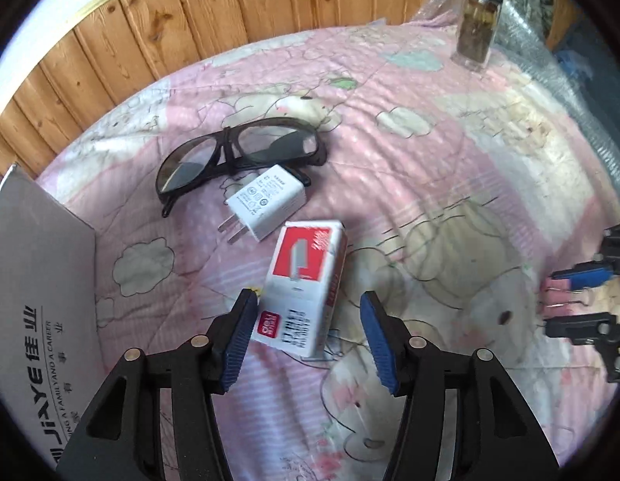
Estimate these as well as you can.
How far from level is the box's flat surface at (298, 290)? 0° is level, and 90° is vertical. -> 13°
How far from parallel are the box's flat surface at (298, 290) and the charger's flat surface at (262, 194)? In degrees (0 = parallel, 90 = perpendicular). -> 14°
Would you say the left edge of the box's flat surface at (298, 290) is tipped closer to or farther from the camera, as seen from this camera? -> farther
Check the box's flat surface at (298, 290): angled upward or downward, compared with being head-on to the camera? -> up
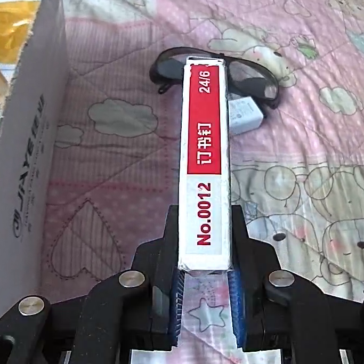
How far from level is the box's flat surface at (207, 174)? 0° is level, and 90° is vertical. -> 14°
